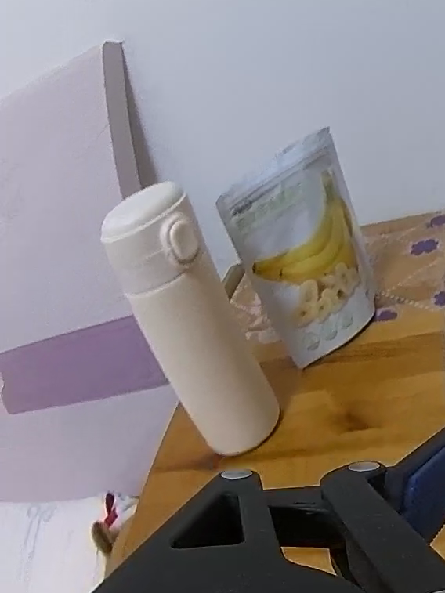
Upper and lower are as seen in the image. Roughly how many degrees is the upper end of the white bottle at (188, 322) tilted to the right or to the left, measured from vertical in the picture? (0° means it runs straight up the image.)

To the left by 26°

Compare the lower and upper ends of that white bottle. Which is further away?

The lower end

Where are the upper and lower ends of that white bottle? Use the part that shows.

(134, 193) and (256, 445)

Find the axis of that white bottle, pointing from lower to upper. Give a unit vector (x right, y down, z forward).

x=-0.39, y=-0.81, z=-0.43

